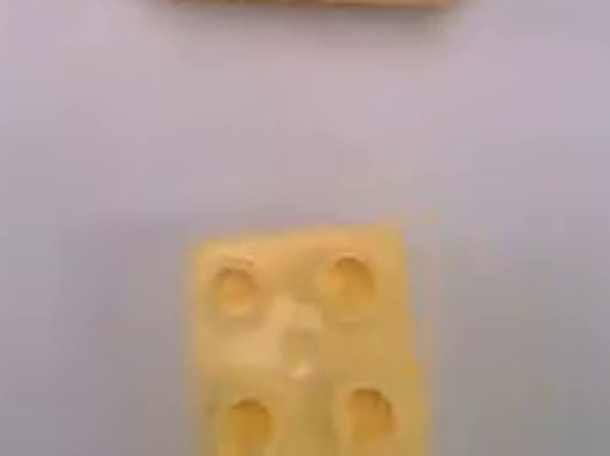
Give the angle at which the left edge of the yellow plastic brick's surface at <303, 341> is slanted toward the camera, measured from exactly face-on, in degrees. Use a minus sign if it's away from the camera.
-4
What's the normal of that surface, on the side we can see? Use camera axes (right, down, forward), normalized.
(-0.07, -0.08, -0.99)
